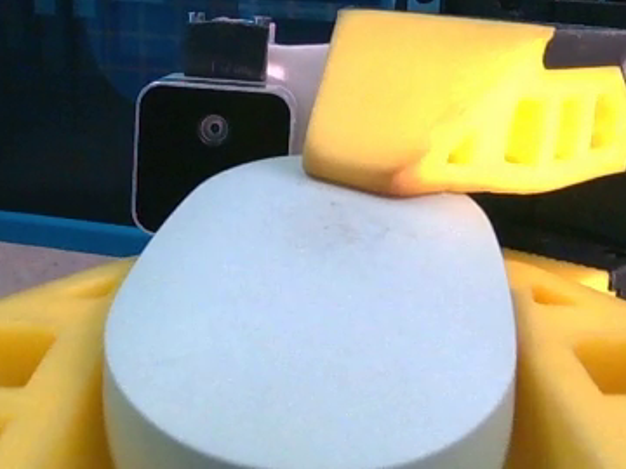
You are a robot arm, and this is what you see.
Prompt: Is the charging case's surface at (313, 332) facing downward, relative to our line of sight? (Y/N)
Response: N

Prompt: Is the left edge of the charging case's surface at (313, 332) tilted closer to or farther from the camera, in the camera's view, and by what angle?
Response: 3° closer

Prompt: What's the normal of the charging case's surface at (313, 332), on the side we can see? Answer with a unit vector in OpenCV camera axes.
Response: (0.03, -0.80, -0.60)

